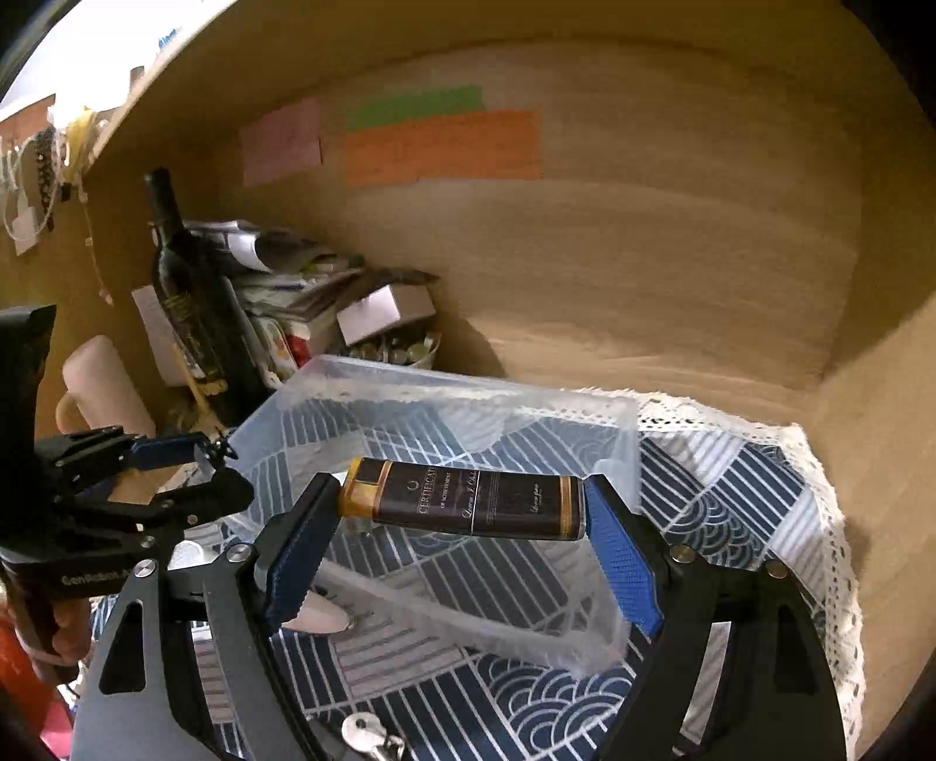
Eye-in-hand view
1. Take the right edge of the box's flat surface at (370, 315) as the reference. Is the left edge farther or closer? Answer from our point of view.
Farther.
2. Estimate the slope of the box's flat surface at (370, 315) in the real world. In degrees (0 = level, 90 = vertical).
71°.
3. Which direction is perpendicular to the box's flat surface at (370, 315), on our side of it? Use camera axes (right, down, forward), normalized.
(-0.35, 0.28, -0.89)
